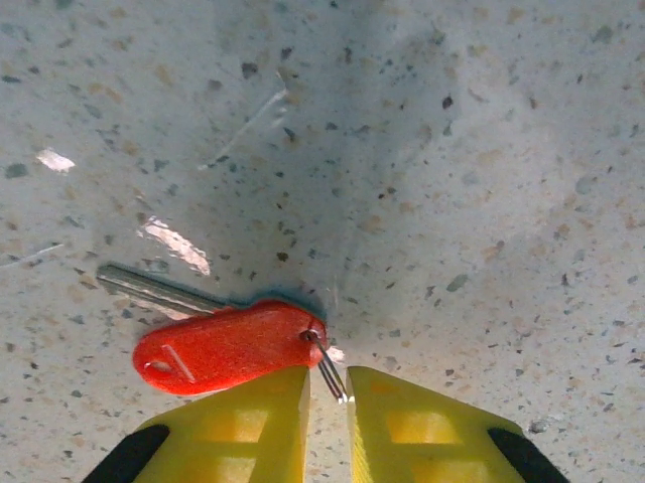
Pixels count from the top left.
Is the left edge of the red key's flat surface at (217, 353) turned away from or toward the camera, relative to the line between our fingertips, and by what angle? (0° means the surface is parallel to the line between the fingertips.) 2 deg toward the camera
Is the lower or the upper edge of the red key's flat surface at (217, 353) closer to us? the upper edge
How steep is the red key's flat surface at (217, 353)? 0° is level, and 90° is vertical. 3 deg
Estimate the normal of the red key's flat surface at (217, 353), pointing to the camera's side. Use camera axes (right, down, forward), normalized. (0.02, 0.42, -0.91)
